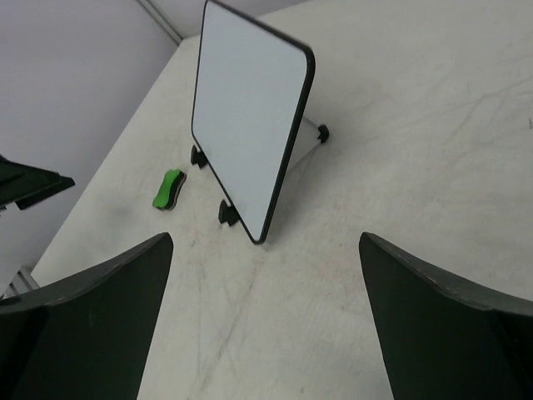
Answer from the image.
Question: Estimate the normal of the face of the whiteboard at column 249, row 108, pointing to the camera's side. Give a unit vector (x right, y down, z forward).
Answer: x=-0.88, y=0.08, z=-0.47

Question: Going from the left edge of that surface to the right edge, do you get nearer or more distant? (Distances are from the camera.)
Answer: nearer

